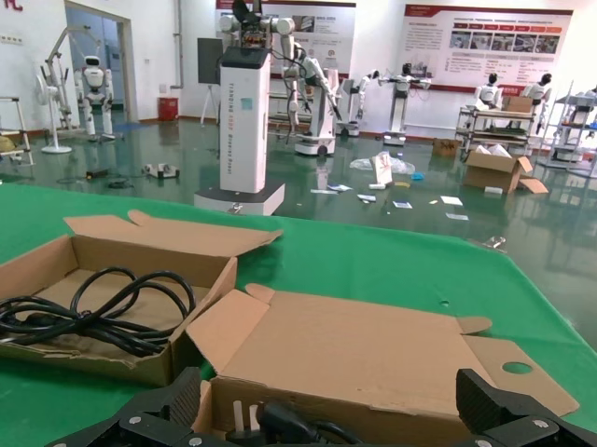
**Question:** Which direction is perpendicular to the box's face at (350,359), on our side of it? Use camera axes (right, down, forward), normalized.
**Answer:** [0.12, -0.98, -0.14]

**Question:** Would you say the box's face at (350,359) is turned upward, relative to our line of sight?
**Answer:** yes

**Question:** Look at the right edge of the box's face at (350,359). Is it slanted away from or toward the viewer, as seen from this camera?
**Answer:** away

